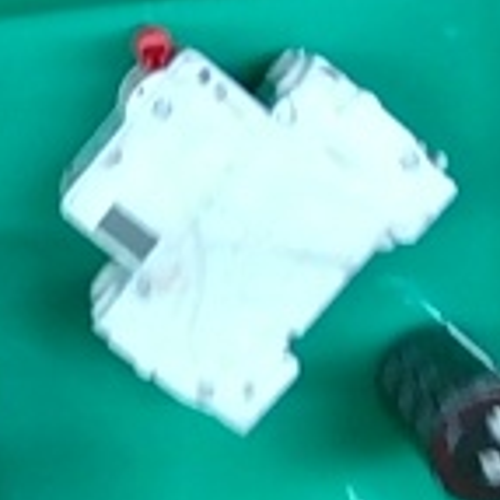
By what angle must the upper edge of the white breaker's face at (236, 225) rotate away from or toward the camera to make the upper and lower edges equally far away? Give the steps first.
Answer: Normal (right, down, forward): x=0.15, y=0.21, z=-0.97
Result: turn it away from the camera by 11 degrees
